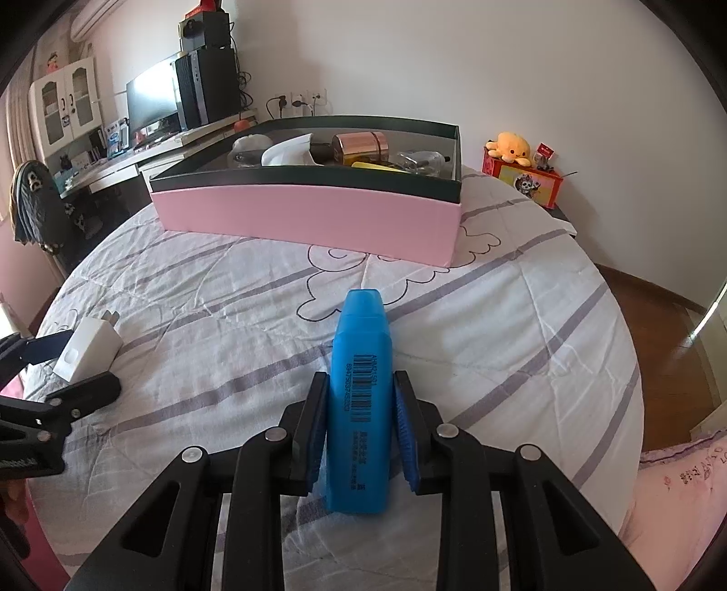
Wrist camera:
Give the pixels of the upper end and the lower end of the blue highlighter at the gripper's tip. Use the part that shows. <363, 289> and <356, 514>
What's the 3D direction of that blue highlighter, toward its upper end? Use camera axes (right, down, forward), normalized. [0.02, -0.85, 0.53]
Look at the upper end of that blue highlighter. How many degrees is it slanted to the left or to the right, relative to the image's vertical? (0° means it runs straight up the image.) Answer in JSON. {"direction": "right", "degrees": 2}
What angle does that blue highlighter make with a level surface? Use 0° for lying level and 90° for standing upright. 14°
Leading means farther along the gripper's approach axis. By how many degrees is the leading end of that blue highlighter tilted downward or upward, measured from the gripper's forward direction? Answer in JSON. {"direction": "up", "degrees": 46}
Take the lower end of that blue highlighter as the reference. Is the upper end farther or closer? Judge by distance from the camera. farther
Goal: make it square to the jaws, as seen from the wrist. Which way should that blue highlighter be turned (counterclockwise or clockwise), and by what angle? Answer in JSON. {"turn": "CCW", "degrees": 3}
